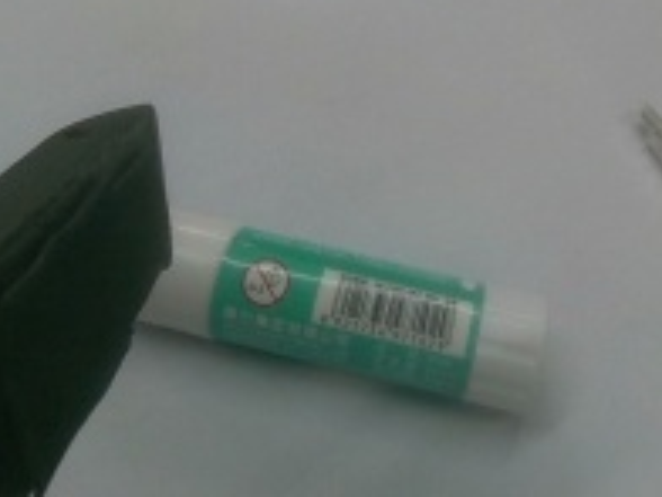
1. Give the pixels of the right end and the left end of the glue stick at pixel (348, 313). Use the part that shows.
(539, 356) and (156, 269)
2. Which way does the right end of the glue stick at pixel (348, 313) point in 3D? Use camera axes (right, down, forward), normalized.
(0.96, 0.22, -0.15)
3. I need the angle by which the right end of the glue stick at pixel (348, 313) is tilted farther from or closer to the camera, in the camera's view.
Closer to the camera by 7 degrees.
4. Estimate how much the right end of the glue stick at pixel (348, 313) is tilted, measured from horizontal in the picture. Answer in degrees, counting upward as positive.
-13
